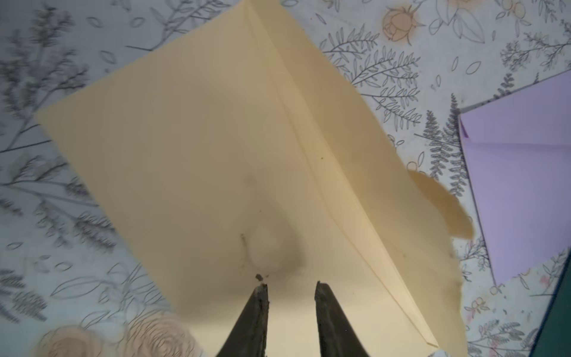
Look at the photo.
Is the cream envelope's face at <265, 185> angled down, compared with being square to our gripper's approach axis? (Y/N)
N
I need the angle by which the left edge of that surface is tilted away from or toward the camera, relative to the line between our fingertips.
toward by 8 deg
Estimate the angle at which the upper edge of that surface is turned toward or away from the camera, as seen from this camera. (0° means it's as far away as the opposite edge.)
toward by 4 deg
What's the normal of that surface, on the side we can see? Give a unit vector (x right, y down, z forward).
(0.13, 0.04, -0.99)
